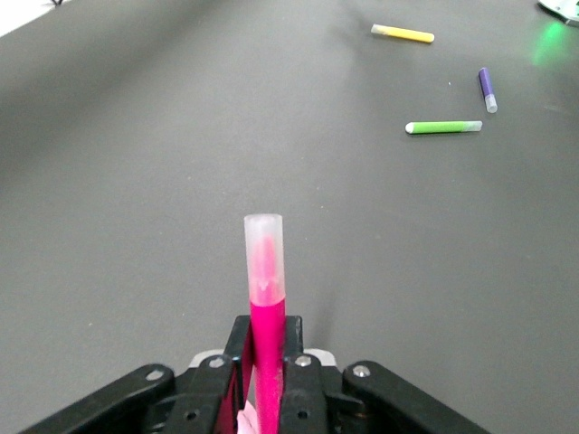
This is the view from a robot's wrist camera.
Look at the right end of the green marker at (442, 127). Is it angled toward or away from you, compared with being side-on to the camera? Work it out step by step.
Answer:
Ends: right (481, 126); left (405, 128)
Axis, left to right (right, down, forward): x=0.96, y=-0.09, z=0.25
Result: Away
